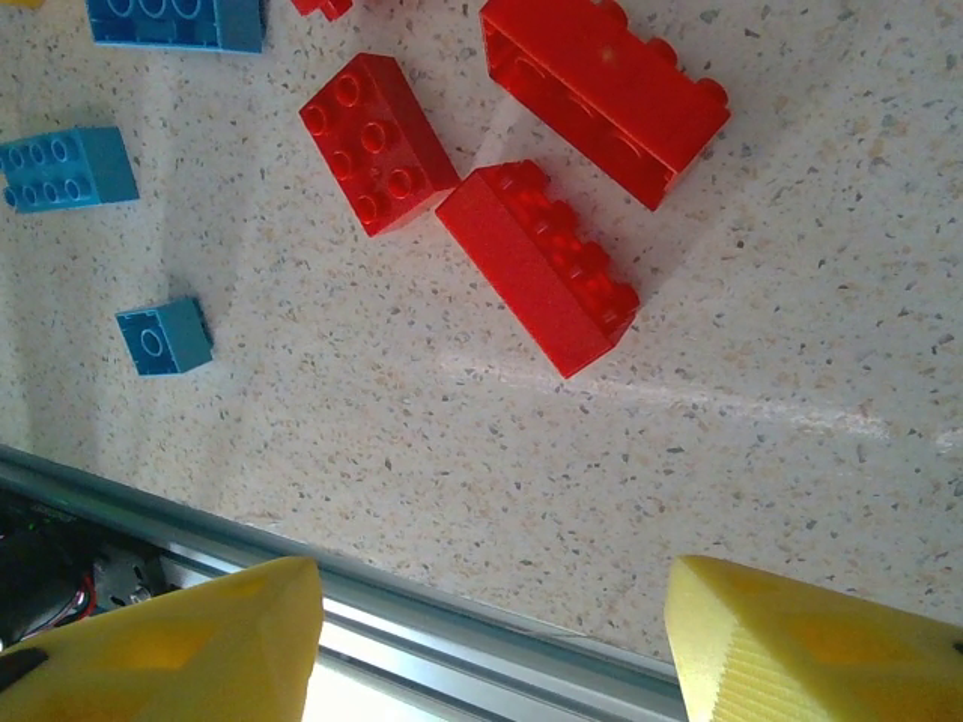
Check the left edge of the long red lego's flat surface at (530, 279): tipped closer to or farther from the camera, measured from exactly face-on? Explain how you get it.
Normal (right, down, forward): x=-0.39, y=0.34, z=-0.86
Result: farther
